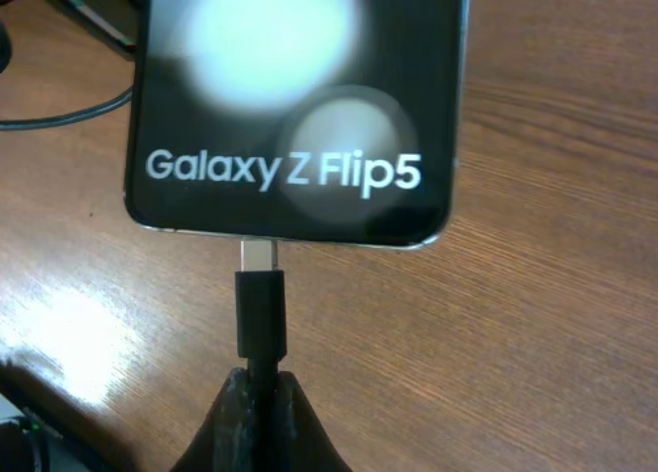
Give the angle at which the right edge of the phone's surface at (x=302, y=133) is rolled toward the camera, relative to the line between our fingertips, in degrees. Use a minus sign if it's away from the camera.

13

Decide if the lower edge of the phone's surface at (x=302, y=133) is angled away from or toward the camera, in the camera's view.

toward

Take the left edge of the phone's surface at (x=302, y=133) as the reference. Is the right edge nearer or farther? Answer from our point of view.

nearer

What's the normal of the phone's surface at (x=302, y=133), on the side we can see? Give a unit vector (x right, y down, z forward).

(-0.09, -0.08, -0.99)

